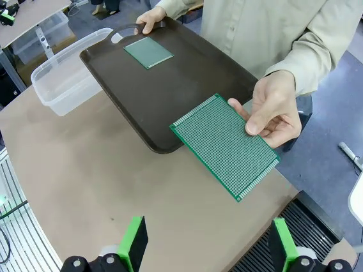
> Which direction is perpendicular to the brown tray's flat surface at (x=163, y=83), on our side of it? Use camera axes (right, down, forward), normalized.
[0.05, -0.52, -0.85]
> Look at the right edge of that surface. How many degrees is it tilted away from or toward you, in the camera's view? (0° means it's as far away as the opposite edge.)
0 deg.
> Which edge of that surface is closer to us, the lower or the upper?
Lower.
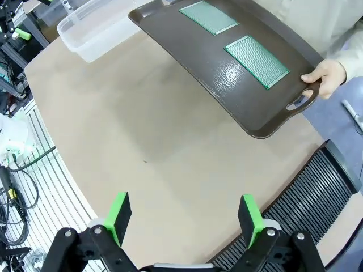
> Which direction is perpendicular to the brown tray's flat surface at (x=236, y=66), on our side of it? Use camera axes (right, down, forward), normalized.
[-0.01, -0.32, -0.95]
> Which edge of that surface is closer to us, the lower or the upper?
Lower.
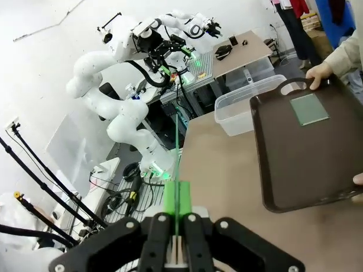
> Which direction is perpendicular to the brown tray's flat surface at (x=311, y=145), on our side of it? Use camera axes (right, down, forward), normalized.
[-0.48, -0.72, -0.51]
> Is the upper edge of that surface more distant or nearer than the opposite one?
More distant.
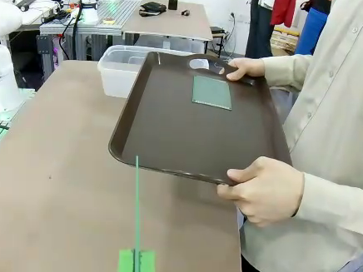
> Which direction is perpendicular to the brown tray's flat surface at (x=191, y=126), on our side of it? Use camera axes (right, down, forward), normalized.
[0.19, -0.75, -0.63]
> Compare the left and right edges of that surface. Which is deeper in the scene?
Right.
